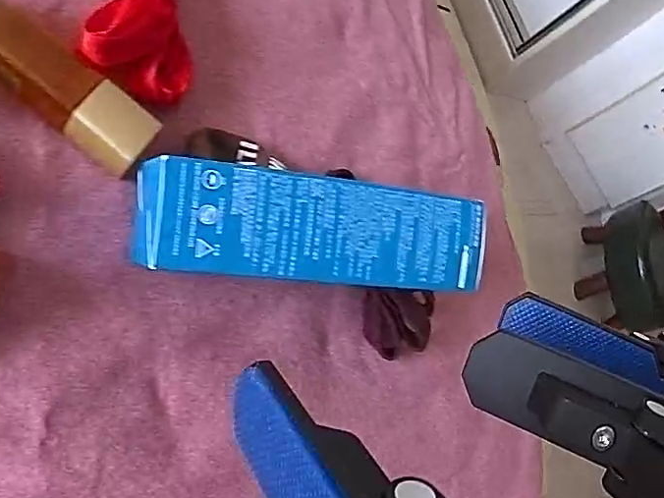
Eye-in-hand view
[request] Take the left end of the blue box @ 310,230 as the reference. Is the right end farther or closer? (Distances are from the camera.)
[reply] Farther.
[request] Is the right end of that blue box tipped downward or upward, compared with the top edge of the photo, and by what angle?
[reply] Downward by 6°.
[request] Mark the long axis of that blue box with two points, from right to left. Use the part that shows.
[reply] 484,248 and 133,212
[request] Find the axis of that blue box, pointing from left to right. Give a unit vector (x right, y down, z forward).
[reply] x=0.86, y=0.08, z=0.51
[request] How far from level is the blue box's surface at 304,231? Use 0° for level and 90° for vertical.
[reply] 21°.
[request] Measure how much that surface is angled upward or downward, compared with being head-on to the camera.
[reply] Downward by 2°.
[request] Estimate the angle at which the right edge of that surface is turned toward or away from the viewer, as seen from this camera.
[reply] Away from the viewer by 28°.
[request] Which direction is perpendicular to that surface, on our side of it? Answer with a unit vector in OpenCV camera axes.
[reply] x=0.50, y=0.07, z=-0.86
